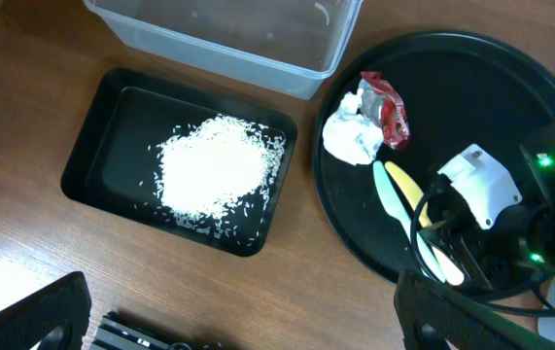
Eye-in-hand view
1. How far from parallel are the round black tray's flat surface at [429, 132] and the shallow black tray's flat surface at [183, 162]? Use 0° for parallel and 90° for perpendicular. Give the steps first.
Normal (right, down, forward): (0.08, -0.16, -0.98)
Other normal: (0.08, -0.16, -0.98)
Result: 0 deg.
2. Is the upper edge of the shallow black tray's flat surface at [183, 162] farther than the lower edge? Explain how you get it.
Normal (right, down, forward): (0.08, -0.16, -0.98)
Result: Yes.
